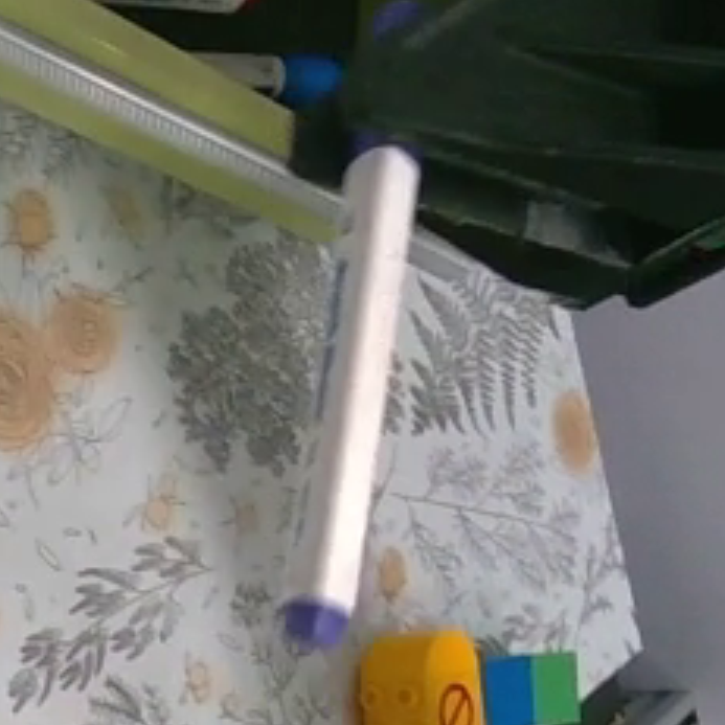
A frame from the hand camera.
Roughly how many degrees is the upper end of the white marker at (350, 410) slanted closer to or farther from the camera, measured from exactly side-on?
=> Farther by 23°.
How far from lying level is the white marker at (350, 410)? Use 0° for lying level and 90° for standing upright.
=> 2°.
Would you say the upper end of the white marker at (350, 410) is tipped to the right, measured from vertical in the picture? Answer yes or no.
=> Yes.
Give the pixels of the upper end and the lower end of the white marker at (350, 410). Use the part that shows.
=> (391, 148) and (313, 649)
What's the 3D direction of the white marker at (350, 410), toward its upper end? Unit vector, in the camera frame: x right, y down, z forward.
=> (0.11, -0.90, 0.42)
